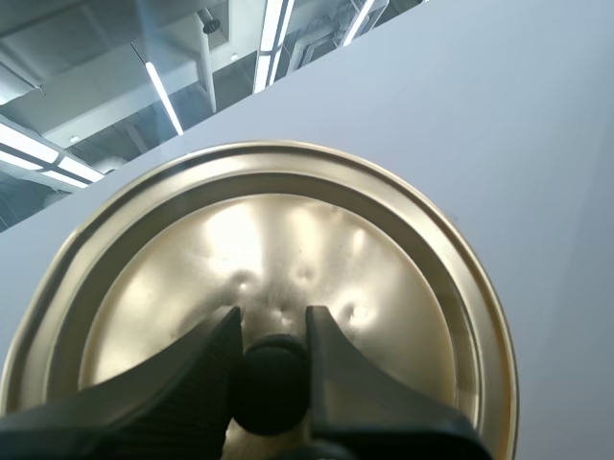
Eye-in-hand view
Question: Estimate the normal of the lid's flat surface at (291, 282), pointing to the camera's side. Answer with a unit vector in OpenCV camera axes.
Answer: [0.03, -0.15, -0.99]

